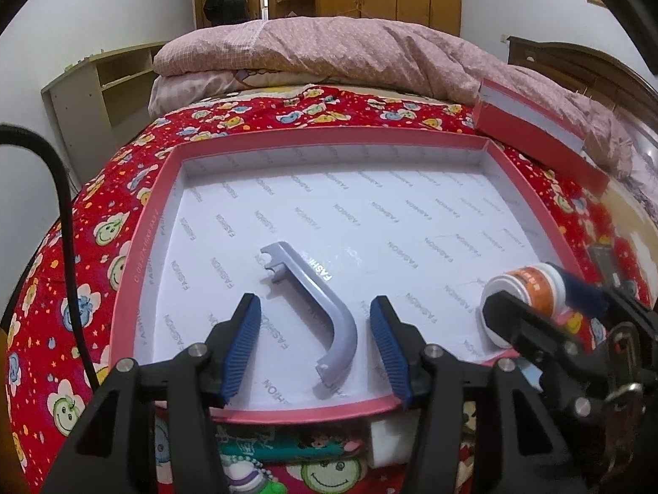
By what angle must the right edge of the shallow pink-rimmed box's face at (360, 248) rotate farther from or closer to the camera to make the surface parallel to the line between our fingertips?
0°
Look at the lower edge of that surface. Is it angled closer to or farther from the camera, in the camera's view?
Closer to the camera
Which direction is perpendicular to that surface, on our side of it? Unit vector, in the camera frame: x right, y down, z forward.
x=0.06, y=-0.59, z=-0.80
